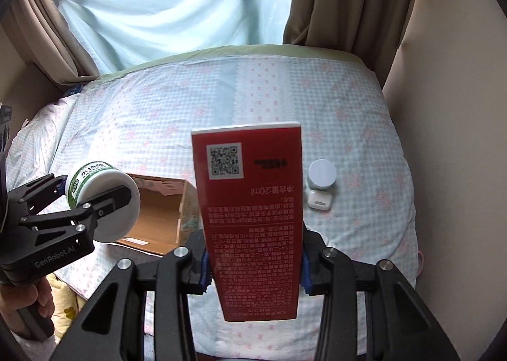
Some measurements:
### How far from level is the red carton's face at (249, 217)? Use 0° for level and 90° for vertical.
30 degrees

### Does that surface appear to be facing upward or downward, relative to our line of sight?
Downward

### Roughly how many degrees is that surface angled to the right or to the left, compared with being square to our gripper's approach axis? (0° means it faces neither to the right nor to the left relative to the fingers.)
To the left by 2 degrees

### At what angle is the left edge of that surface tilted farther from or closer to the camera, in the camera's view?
Farther from the camera by 3 degrees

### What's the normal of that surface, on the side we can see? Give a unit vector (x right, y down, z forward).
(-0.03, 0.22, -0.98)

